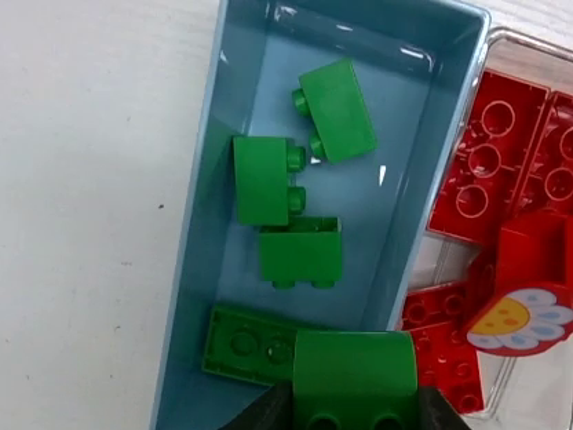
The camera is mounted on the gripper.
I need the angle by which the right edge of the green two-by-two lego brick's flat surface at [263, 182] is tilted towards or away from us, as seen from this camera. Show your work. Normal (right, down, forward): [-0.08, 0.13, -0.99]
Result: Towards us by 7 degrees
